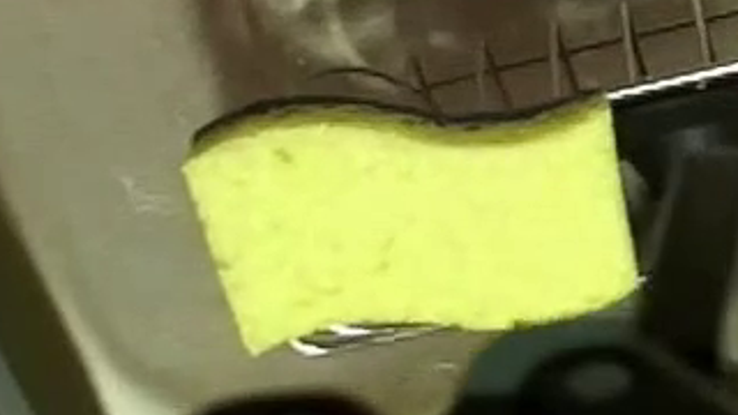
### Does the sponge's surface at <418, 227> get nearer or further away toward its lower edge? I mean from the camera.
further away

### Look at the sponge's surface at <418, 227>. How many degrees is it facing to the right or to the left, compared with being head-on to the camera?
to the left by 2 degrees

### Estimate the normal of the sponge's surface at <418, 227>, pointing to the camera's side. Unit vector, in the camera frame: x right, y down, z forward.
x=-0.05, y=0.57, z=-0.82

